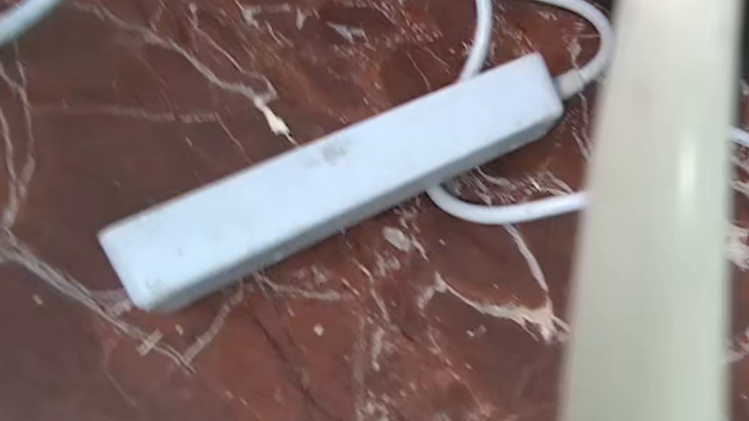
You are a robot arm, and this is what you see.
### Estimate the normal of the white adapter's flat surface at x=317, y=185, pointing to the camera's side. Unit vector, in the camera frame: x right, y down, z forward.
[0.02, -0.16, -0.99]

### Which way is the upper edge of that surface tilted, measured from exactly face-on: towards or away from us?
away

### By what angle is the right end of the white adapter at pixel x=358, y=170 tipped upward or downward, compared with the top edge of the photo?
up by 25°

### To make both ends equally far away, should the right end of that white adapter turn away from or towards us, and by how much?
turn it towards us by 6°

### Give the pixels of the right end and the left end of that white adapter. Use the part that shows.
x=552, y=78 and x=121, y=282

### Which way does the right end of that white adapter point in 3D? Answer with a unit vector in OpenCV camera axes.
[0.89, -0.44, 0.09]

